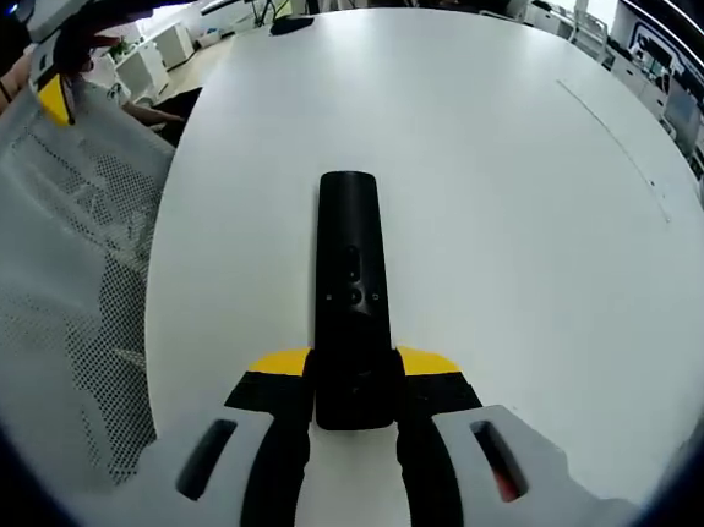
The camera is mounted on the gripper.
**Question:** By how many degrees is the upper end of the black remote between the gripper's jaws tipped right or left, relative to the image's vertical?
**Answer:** Left by 3 deg

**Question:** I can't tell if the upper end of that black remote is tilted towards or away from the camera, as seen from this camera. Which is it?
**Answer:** Away

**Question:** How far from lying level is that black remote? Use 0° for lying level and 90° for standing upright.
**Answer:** 0 deg

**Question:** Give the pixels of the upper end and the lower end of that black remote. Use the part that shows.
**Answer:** (346, 171) and (358, 429)

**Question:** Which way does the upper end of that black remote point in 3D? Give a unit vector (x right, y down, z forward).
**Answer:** [-0.04, -0.93, 0.38]

